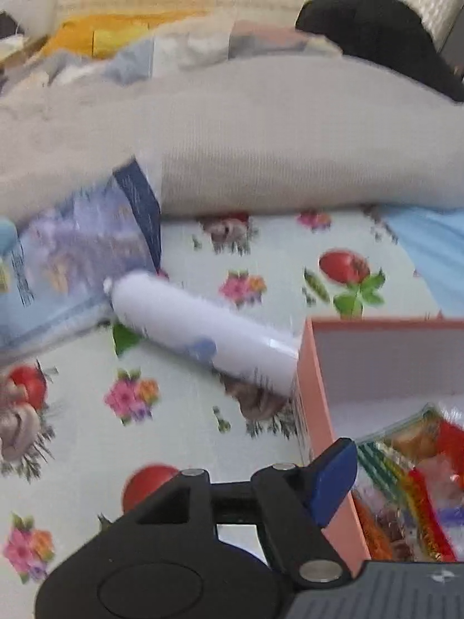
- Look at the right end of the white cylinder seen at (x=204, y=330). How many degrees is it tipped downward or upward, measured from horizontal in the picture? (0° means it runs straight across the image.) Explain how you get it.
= Ends: right (x=300, y=374); left (x=111, y=283)
Result: 26° downward
